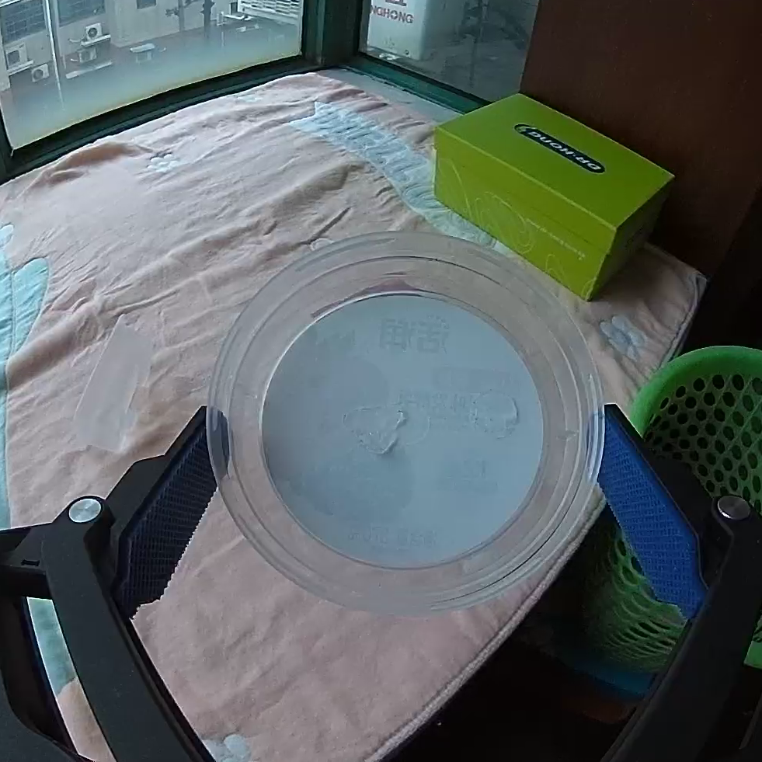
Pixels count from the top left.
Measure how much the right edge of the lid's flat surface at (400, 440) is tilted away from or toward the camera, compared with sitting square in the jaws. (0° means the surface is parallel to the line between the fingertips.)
0°.
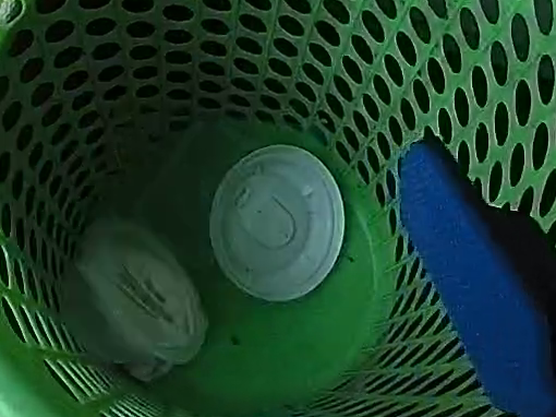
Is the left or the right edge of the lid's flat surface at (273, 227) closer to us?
Left.
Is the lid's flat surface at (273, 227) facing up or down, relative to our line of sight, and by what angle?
8° up.
